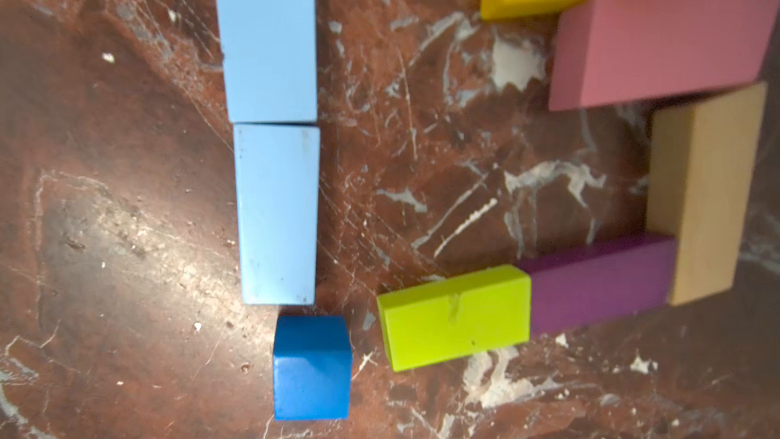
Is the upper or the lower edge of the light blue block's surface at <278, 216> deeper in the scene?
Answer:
the lower edge
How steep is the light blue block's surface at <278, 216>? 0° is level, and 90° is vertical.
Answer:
1 degree
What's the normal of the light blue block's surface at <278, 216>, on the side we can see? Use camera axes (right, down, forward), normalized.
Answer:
(0.24, 0.20, -0.95)
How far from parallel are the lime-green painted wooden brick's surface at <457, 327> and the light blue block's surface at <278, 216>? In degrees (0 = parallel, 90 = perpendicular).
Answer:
3 degrees
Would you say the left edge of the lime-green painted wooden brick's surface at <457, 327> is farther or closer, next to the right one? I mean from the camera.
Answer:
closer
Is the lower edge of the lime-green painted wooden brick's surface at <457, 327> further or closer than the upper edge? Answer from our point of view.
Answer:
further
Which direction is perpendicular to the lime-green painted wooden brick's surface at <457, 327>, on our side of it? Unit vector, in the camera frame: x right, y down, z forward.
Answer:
(0.25, 0.16, -0.95)
